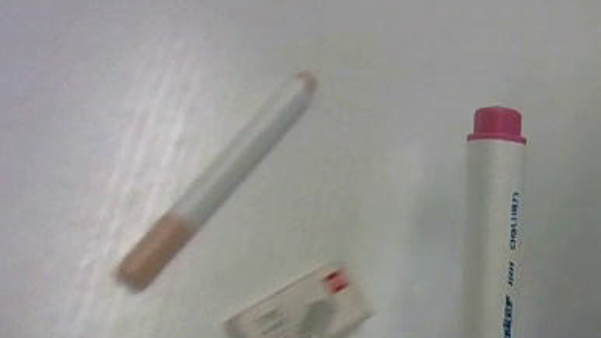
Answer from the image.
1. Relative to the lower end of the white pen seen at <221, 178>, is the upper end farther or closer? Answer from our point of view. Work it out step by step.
Ends: upper <314, 77>; lower <126, 283>
Axis, lower to upper (right, down, forward): (0.56, -0.66, 0.49)
Result: farther
